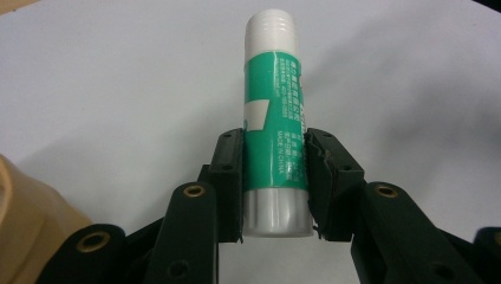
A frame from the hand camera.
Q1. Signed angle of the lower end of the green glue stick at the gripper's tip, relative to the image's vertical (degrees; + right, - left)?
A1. 1

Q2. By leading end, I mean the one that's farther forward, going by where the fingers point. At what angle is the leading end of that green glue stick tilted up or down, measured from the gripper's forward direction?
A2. 55 degrees up

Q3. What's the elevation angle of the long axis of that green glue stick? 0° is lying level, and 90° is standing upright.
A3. 13 degrees

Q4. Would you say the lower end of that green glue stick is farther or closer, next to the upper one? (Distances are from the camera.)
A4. closer

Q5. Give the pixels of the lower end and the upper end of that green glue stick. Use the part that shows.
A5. (275,236) and (273,9)

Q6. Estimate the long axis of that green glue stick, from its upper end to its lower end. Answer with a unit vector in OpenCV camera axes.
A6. x=-0.02, y=0.95, z=-0.30

